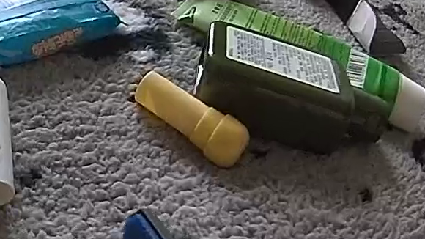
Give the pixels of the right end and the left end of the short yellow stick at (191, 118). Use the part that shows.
(242, 155) and (138, 83)
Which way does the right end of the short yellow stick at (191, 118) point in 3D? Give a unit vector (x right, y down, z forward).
[0.82, 0.53, -0.19]
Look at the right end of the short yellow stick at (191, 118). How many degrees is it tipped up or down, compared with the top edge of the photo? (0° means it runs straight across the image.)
Down by 35°.
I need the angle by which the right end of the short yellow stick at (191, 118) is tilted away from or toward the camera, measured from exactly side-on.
Toward the camera by 14°.
